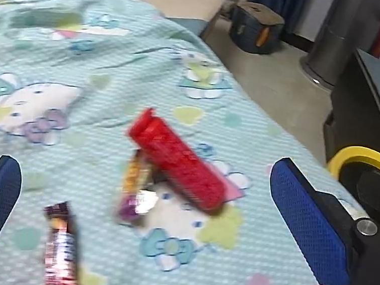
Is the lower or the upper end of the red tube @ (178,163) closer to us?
the upper end
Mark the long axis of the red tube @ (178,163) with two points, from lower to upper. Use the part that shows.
(220,206) and (136,118)
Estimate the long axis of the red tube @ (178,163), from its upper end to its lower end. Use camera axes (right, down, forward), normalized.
[0.65, 0.71, 0.26]
